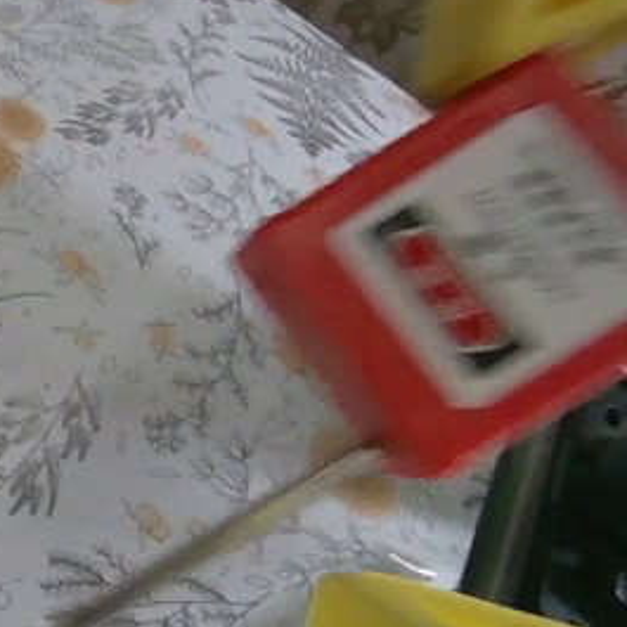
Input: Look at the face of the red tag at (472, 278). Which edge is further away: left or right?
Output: the right edge
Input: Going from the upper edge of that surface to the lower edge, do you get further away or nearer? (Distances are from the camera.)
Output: nearer
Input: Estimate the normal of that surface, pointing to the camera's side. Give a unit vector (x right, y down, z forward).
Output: [0.26, -0.14, -0.96]
